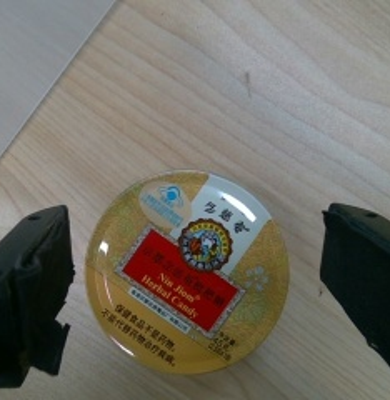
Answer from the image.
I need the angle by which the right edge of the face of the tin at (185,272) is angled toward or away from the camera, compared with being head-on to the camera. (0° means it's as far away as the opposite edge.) away from the camera by 2°
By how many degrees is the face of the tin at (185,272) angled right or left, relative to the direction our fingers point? left by 2°
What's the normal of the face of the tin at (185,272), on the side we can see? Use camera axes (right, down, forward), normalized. (0.05, -0.01, -1.00)
